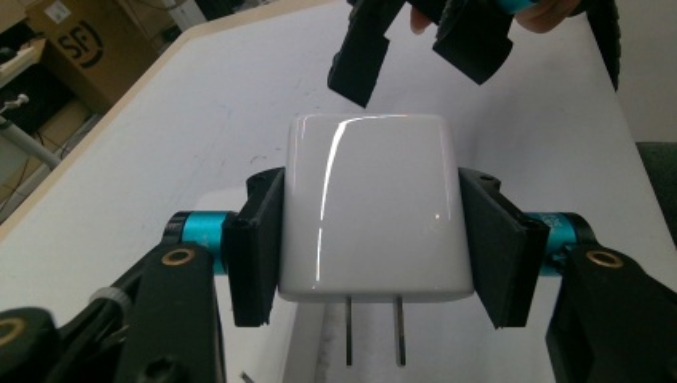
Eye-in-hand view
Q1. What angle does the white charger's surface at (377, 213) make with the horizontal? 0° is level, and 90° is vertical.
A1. 27°.

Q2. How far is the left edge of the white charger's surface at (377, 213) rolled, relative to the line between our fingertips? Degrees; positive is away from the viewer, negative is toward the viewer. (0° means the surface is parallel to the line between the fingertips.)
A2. 0

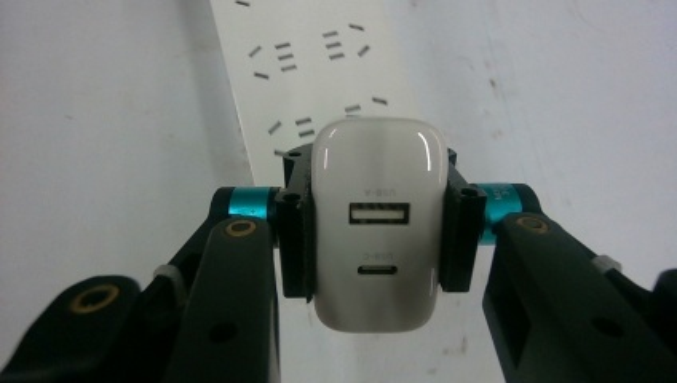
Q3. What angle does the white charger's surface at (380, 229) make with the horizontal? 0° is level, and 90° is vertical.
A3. 21°.

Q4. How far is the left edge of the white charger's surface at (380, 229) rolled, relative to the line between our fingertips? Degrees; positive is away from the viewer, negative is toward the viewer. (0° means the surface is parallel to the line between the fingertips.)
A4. 4

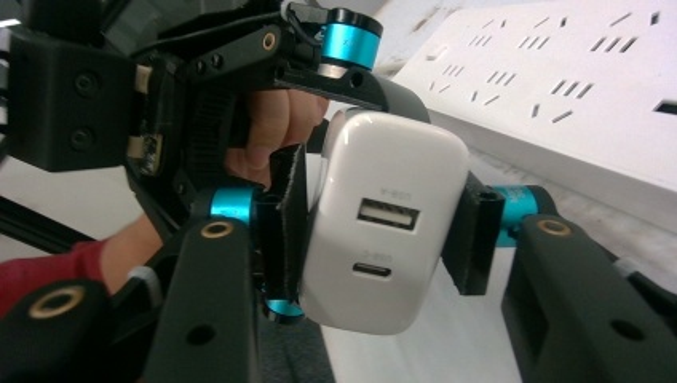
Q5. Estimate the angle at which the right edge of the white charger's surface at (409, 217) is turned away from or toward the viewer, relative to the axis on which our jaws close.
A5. 3° away from the viewer.

